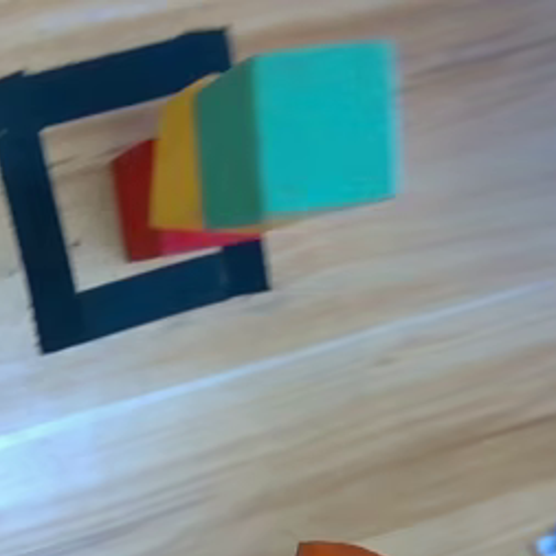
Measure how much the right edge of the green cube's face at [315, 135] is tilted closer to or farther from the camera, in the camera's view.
30° farther
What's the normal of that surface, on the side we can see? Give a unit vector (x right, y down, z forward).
[0.47, -0.03, -0.88]
